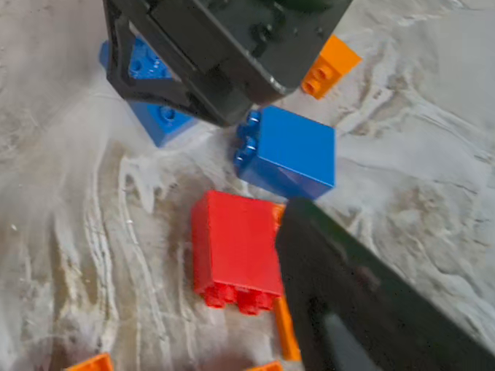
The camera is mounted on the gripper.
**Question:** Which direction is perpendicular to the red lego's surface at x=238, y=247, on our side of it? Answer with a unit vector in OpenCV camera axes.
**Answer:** [0.36, -0.31, -0.88]

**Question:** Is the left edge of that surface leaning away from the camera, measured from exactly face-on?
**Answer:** nope

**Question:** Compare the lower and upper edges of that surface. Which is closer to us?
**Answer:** the lower edge

